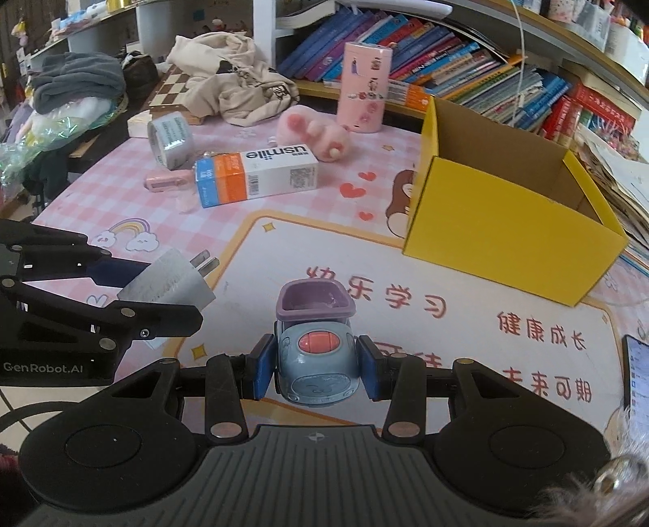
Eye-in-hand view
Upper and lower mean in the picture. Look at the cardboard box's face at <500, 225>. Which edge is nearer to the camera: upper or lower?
upper
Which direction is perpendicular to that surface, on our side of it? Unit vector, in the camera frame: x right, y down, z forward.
x=-0.30, y=0.71, z=-0.64
